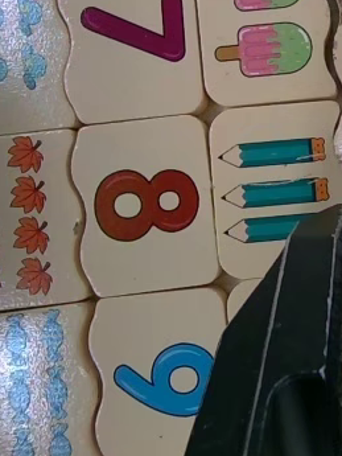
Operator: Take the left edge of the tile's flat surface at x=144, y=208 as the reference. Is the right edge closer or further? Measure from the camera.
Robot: closer
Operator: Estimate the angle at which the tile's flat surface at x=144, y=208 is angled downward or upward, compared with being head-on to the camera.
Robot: 2 deg down
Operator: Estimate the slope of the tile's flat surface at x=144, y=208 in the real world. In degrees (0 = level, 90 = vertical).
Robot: 1 deg
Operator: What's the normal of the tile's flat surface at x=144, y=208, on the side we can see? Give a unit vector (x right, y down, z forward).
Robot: x=-0.33, y=0.07, z=-0.94
